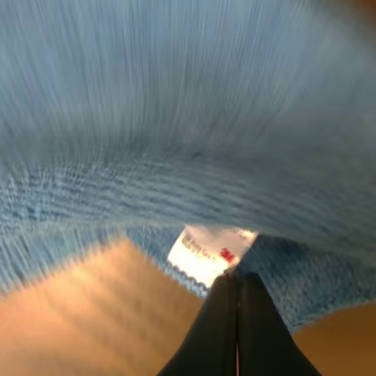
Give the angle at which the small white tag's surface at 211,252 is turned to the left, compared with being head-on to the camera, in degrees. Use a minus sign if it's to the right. 8
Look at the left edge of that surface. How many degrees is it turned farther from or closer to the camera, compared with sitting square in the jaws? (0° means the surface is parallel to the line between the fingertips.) 4 degrees farther from the camera
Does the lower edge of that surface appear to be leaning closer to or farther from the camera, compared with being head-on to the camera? farther from the camera
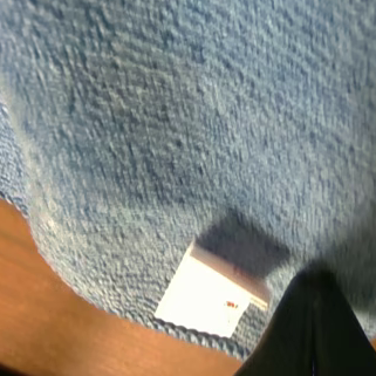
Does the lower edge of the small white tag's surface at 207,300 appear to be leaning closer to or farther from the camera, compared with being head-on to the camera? farther from the camera
